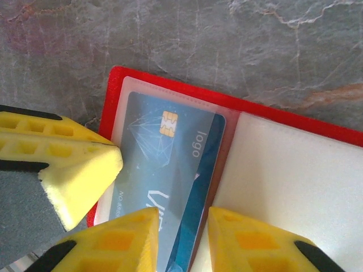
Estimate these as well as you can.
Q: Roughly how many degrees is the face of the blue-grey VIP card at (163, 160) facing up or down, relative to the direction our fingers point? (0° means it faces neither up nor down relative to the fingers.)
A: 24 degrees up
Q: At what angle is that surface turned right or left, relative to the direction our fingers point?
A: 29 degrees left
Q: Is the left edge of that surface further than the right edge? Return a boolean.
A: true
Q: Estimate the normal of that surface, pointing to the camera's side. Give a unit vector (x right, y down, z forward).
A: [-0.46, 0.03, -0.89]
